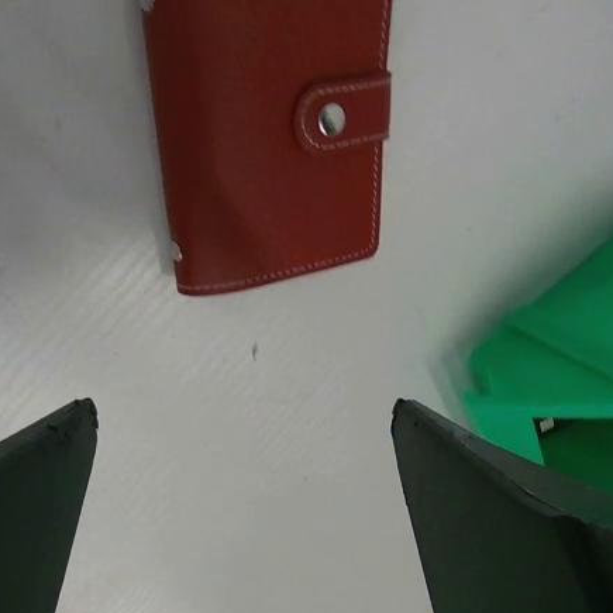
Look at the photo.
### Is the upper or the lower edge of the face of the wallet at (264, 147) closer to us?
Upper

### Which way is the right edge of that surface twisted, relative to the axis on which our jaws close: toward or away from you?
Away

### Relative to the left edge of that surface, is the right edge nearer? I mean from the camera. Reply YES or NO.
NO

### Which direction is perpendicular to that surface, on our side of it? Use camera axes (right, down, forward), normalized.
(0.49, 0.39, -0.78)

